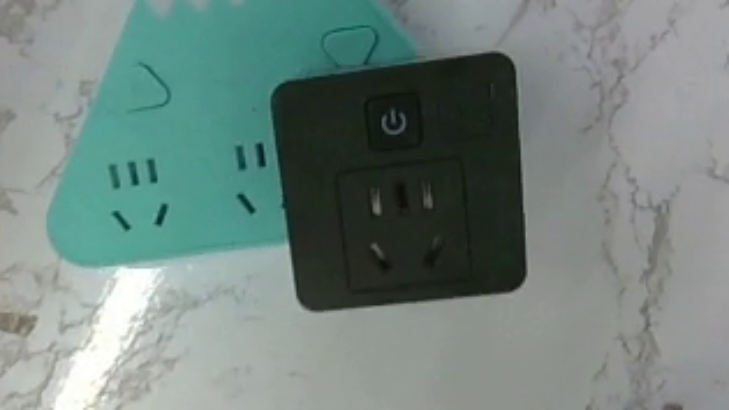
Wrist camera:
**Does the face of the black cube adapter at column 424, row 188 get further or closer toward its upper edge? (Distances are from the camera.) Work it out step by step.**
Normal (right, down, forward): [-0.02, 0.16, -0.99]
Result: Closer

